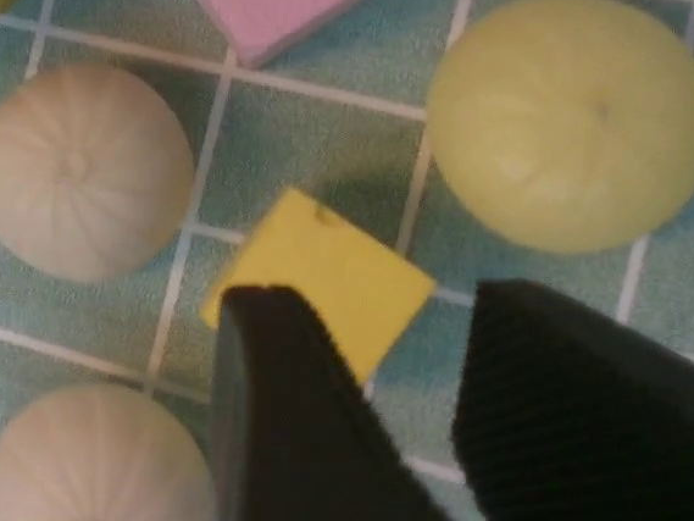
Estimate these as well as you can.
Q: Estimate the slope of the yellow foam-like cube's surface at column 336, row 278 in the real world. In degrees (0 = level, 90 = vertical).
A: 1°
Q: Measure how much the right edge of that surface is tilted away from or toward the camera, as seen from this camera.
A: away by 4°
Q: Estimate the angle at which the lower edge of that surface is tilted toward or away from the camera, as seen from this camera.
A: away by 6°
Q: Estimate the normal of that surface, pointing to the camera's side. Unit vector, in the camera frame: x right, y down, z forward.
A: (0.08, 0.08, -0.99)
